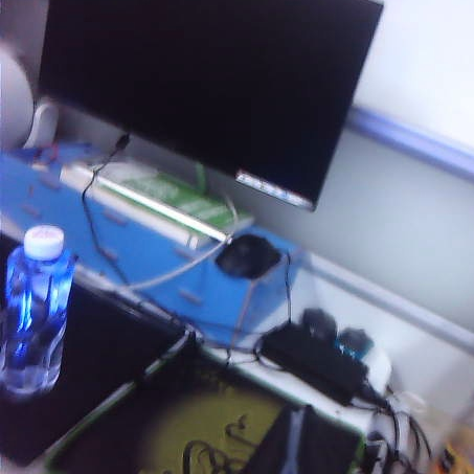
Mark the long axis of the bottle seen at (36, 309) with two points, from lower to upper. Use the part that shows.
(26, 398) and (46, 225)
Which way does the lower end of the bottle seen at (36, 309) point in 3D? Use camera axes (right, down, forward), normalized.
(-0.23, 0.89, 0.40)
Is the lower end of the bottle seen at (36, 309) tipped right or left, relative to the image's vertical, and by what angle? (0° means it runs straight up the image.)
left by 7 degrees
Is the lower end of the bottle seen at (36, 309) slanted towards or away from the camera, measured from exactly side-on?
away from the camera
